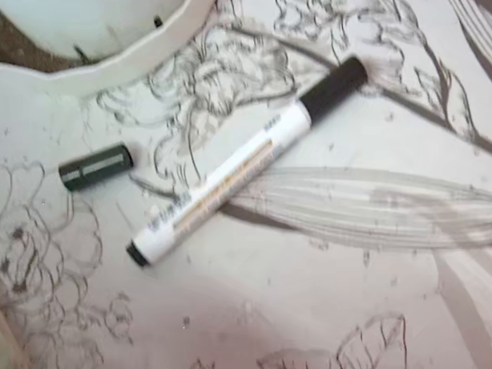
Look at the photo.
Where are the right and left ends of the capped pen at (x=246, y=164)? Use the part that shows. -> (x=363, y=62) and (x=134, y=261)
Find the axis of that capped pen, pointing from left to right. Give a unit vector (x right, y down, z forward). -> x=0.78, y=-0.62, z=0.12
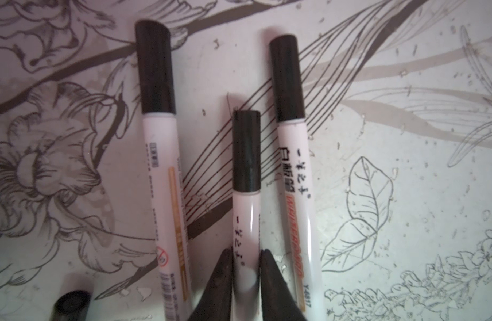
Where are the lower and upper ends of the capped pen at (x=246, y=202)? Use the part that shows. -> (x=247, y=320) and (x=244, y=110)
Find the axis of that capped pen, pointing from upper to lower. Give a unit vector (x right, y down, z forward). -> x=0.02, y=1.00, z=0.07
